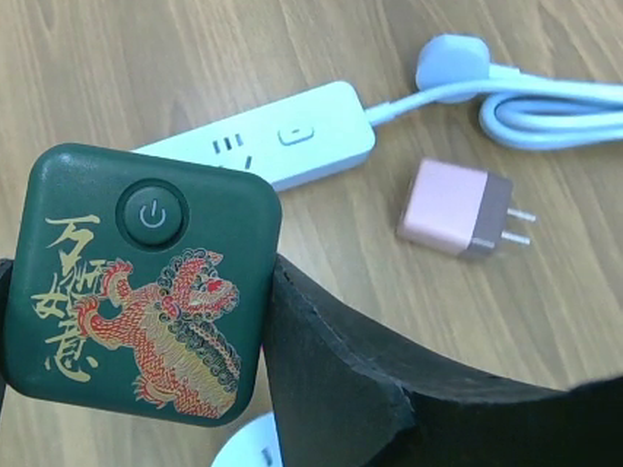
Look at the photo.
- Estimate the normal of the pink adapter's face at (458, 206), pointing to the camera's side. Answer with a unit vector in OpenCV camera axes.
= (0.05, -0.22, -0.97)
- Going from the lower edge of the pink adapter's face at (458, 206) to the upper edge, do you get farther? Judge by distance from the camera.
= Yep.
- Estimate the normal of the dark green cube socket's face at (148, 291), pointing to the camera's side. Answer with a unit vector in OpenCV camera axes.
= (0.28, 0.01, -0.96)
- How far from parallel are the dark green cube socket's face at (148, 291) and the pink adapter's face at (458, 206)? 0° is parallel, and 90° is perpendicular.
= 19°.
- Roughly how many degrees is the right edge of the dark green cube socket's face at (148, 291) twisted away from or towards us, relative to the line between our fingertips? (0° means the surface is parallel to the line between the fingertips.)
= 2° away.
